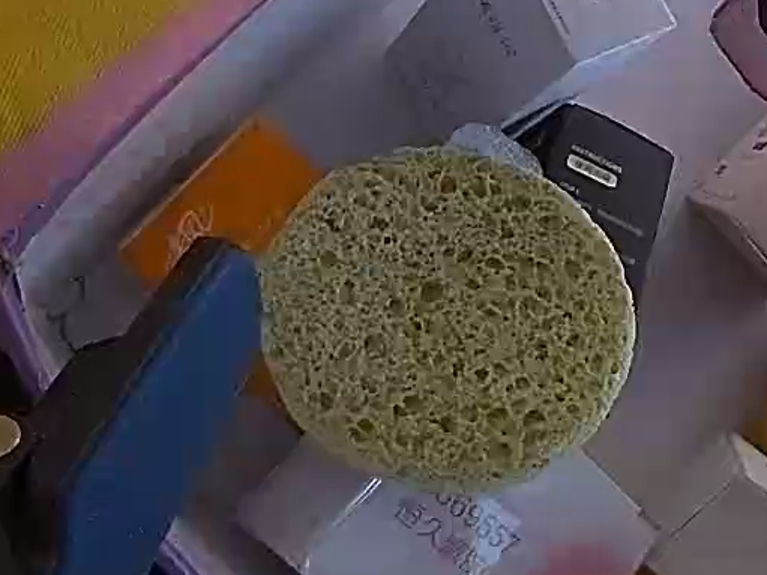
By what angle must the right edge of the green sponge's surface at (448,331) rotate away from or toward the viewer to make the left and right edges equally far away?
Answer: 0°
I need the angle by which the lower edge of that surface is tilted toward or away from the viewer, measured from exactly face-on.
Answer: 0°
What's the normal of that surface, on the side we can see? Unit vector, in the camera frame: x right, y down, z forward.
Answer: (-0.06, -0.04, -1.00)
